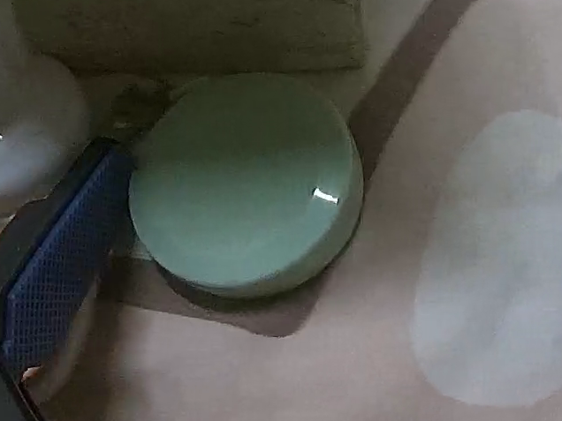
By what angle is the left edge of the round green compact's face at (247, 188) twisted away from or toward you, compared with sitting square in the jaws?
5° away
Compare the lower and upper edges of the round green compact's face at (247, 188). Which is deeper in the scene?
upper
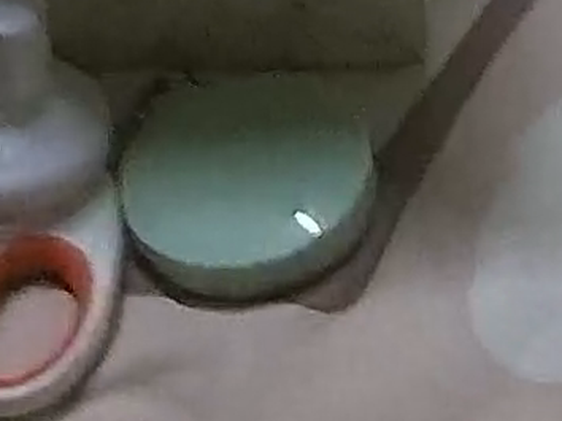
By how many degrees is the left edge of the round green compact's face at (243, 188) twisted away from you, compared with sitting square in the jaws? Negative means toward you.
10
